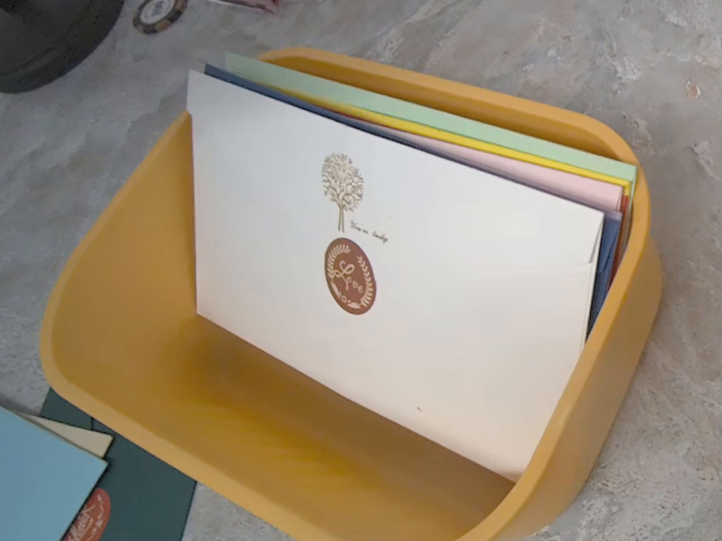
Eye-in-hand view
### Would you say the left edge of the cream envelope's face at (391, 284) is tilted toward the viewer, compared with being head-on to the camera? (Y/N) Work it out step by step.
Normal (right, down, forward): x=-0.76, y=0.16, z=-0.64
Result: N

